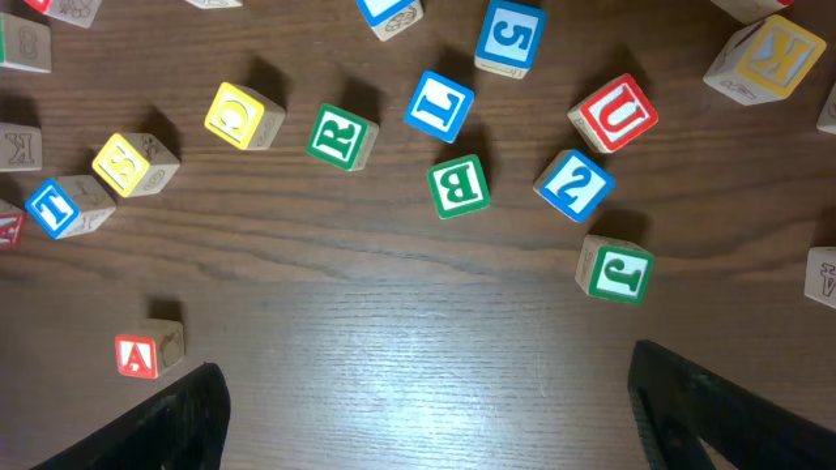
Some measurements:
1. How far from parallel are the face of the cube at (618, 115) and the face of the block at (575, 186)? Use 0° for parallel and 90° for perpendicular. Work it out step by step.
Normal (right, down, forward): [-0.13, 0.20, -0.97]
Other normal: [-0.12, 0.19, -0.97]
Result: 0 degrees.
